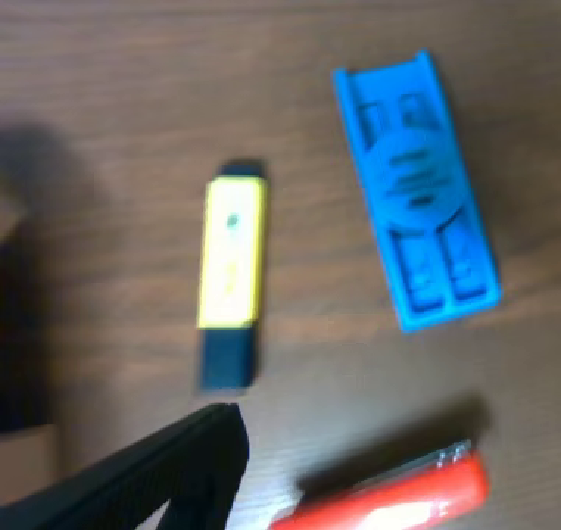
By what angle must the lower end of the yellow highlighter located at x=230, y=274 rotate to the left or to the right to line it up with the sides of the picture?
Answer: Turn it 3 deg to the right.
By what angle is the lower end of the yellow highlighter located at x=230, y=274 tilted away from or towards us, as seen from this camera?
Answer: 6 deg towards us.
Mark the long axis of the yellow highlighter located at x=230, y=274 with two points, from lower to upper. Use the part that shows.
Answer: x=224, y=388 and x=236, y=161
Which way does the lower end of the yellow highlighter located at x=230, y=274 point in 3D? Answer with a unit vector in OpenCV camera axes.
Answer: [-0.03, 0.99, -0.13]
